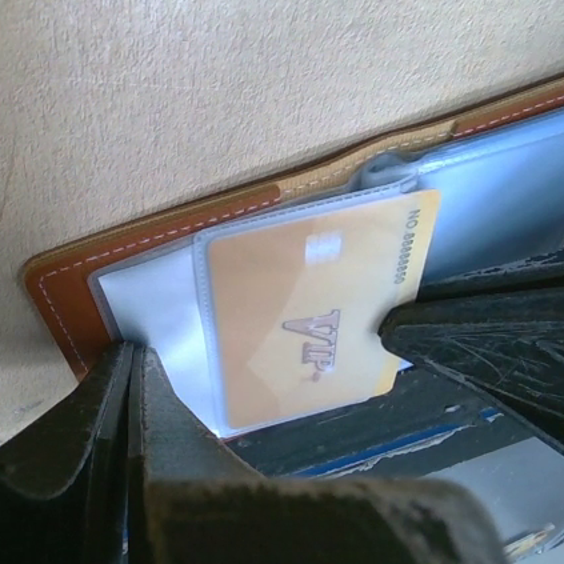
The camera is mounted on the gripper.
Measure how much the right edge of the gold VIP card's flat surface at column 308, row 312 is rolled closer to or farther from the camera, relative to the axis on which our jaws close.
farther by 13°
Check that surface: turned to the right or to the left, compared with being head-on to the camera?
right
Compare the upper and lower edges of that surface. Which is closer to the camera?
upper
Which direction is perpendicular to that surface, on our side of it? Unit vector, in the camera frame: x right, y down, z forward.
[0.38, 0.66, -0.65]
